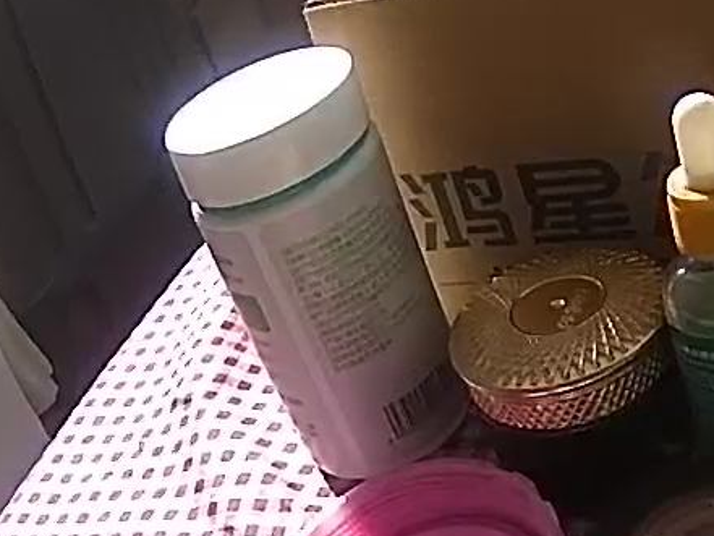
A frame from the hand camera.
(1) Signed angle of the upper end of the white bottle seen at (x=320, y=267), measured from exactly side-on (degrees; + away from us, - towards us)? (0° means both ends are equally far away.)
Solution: -25
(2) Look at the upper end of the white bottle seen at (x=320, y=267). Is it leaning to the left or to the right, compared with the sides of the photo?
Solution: left
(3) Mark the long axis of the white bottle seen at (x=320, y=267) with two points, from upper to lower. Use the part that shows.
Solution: (x=253, y=63) and (x=397, y=467)
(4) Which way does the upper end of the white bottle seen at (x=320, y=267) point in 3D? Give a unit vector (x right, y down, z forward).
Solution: x=-0.31, y=-0.85, z=-0.43
